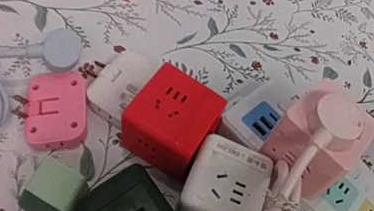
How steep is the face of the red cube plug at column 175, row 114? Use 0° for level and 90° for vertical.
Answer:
1 degree
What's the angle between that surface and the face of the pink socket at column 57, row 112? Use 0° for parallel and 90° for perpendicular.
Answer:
0 degrees
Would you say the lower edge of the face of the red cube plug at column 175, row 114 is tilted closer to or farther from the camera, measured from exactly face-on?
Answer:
closer to the camera
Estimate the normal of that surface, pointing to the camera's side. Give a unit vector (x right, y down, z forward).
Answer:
[0.14, -0.48, -0.86]
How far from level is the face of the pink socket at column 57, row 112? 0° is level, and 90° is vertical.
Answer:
1 degree
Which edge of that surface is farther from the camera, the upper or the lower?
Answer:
the upper edge
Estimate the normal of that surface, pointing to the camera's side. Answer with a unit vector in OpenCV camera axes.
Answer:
[0.14, -0.48, -0.87]
